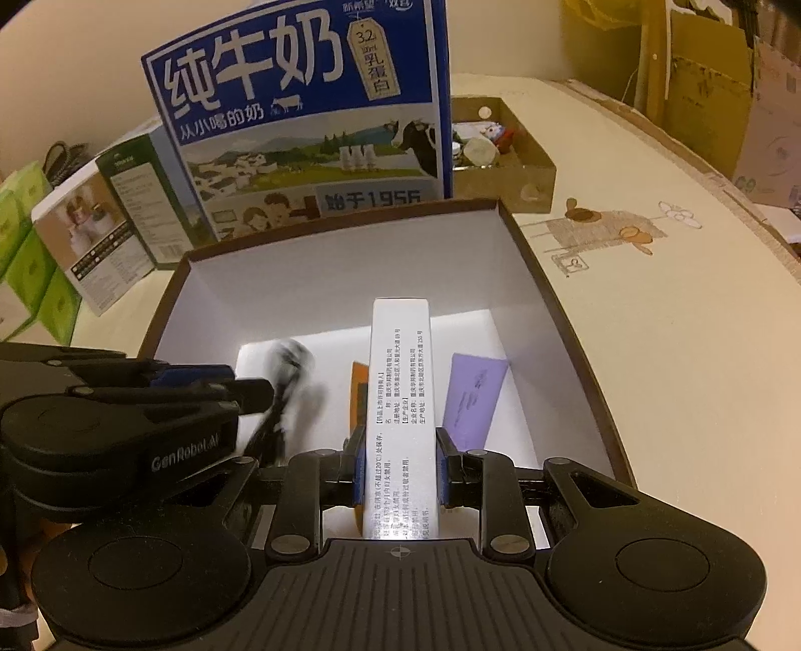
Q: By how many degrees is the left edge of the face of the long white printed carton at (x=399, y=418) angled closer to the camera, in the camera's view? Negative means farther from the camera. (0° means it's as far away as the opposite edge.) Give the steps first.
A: Normal (right, down, forward): (0.01, -0.59, -0.81)
Result: 1
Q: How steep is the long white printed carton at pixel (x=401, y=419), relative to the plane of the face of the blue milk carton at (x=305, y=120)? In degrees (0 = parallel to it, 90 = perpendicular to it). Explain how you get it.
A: Ends: upper (x=402, y=298); lower (x=399, y=540)
Axis, lower to upper (right, down, forward): (0.01, -0.80, 0.59)
Other normal: (-0.10, 0.75, -0.65)
Result: 83 deg.
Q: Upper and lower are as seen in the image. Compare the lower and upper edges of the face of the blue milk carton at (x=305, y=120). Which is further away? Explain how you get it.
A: Normal (right, down, forward): (-0.10, 0.75, -0.65)
Result: Lower.
